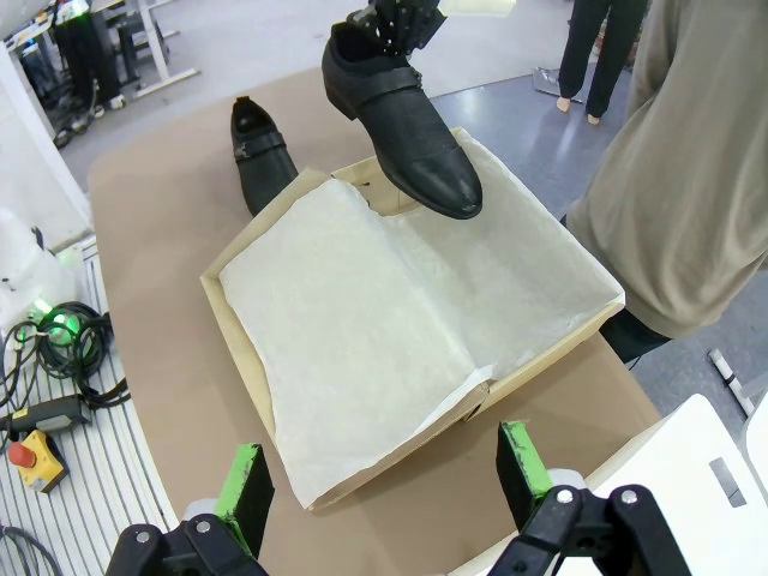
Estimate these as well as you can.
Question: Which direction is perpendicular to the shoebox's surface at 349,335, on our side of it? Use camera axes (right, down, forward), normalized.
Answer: (-0.48, -0.19, -0.86)

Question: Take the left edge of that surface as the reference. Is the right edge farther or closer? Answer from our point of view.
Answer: closer

